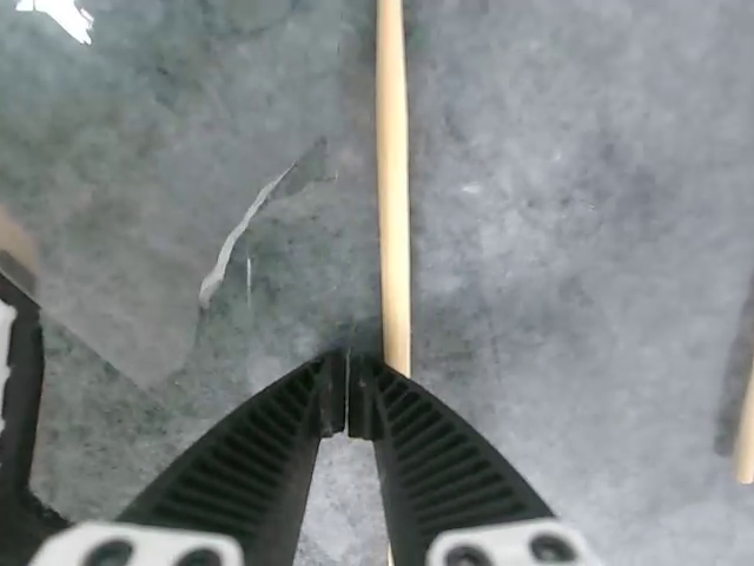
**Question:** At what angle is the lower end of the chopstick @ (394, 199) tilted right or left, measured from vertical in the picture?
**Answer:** right by 2°

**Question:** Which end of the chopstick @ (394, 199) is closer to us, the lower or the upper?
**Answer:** upper

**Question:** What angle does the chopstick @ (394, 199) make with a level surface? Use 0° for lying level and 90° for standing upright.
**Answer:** 1°

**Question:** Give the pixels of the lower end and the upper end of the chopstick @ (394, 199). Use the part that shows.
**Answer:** (399, 377) and (388, 0)

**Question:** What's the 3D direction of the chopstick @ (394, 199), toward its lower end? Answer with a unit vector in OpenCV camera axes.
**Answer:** (0.04, 0.92, 0.40)

